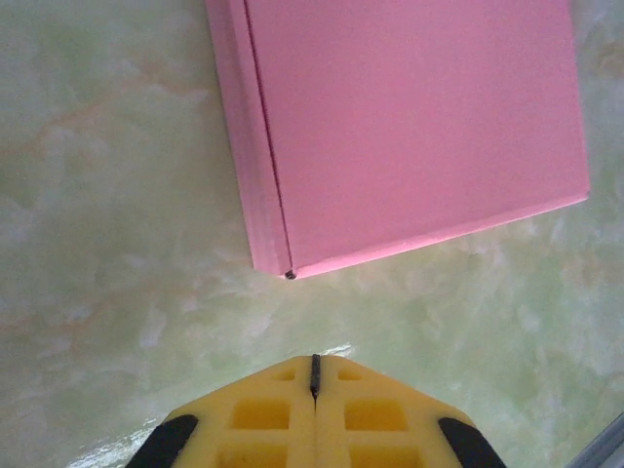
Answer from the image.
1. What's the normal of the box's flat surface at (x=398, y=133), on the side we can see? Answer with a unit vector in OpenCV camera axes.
x=0.46, y=0.00, z=-0.89
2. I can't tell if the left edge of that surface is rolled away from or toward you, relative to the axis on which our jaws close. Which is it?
toward
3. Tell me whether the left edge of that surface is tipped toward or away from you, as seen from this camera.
toward
